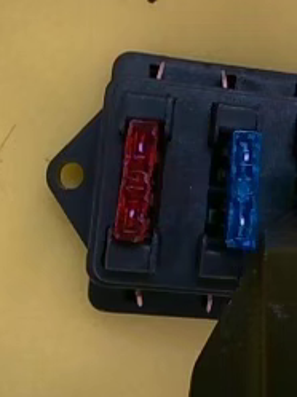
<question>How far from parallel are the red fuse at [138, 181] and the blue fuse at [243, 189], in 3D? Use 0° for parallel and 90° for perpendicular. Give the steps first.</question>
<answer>Ends: upper [145, 120]; lower [130, 242]
Axis, lower to upper (right, down, forward): [0.11, -0.99, 0.02]
Other ends: upper [246, 131]; lower [239, 248]
Other axis, lower to upper: [0.06, -1.00, -0.01]
Result: 4°</answer>
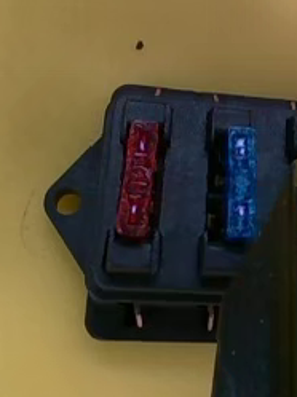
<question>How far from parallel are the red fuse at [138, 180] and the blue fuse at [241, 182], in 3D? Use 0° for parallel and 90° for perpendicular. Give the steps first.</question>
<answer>Ends: upper [146, 121]; lower [130, 241]
Axis, lower to upper (right, down, forward): [0.11, -0.97, 0.20]
Other ends: upper [241, 126]; lower [241, 240]
Other axis, lower to upper: [0.04, -0.97, 0.26]
Result: 5°</answer>
